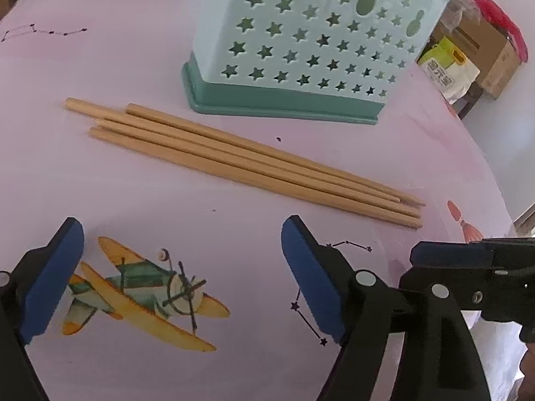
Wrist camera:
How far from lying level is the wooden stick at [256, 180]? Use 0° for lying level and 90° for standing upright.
0 degrees.

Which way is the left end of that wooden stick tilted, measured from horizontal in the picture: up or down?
Up.

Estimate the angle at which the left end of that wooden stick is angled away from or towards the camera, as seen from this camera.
Towards by 22 degrees.

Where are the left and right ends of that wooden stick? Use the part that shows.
[89, 131] and [422, 225]

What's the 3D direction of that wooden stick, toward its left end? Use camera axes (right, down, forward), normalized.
[-0.92, -0.25, -0.31]

